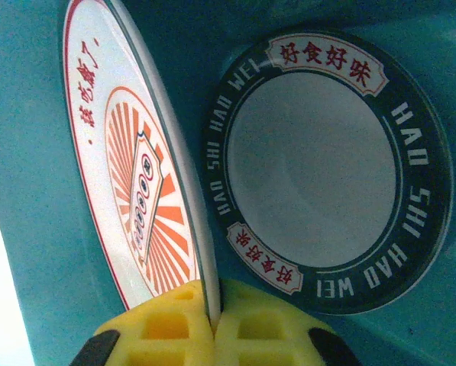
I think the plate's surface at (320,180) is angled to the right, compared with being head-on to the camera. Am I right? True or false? False.
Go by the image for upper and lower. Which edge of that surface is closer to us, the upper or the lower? Upper.
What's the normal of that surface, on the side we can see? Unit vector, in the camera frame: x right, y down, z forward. x=-0.76, y=0.20, z=-0.62
